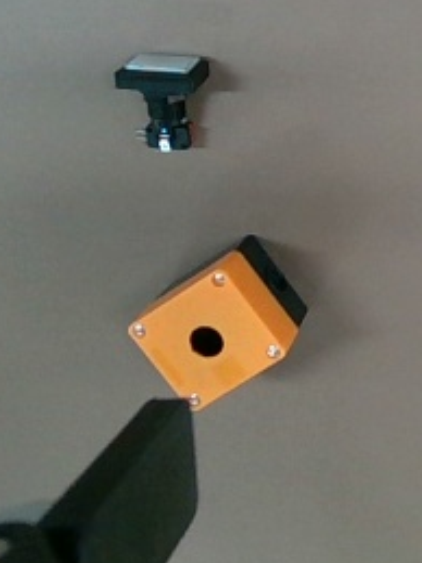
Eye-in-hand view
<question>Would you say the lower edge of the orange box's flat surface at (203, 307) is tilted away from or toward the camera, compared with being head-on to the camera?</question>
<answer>Away</answer>
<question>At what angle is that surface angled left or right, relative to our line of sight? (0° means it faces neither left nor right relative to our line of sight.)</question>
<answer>24° left</answer>
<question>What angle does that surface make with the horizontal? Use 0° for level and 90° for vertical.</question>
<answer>4°</answer>
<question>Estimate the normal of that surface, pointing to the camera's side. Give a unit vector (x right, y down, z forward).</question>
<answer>(-0.37, 0.37, -0.85)</answer>
